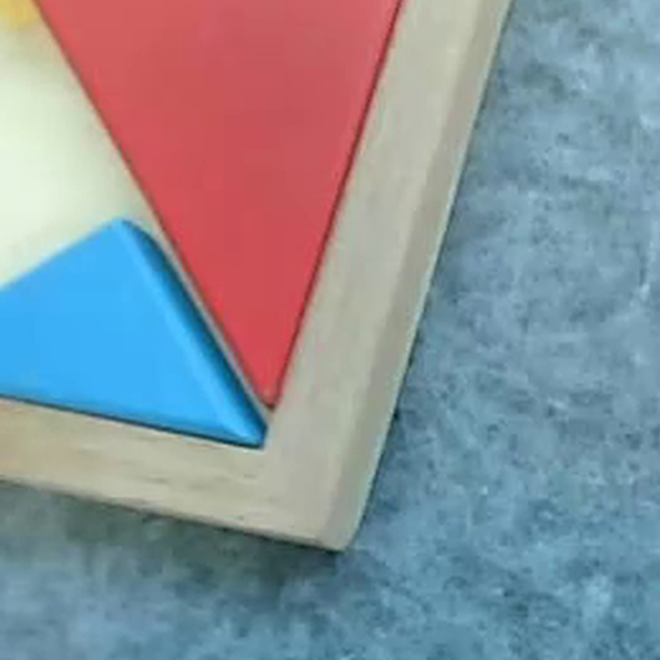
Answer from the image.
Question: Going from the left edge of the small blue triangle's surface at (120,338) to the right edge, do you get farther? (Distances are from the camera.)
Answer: no

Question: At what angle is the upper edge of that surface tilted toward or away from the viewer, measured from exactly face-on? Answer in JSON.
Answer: {"direction": "away", "degrees": 19}

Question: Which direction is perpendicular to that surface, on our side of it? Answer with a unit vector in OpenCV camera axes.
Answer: (-0.40, -0.29, -0.87)

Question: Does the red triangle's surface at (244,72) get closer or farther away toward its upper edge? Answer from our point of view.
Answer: farther away

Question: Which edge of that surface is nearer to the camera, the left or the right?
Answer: right

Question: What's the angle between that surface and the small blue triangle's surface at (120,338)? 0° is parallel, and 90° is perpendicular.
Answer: 1°

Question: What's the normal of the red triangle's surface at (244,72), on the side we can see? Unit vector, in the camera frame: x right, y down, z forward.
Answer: (-0.37, -0.30, -0.88)

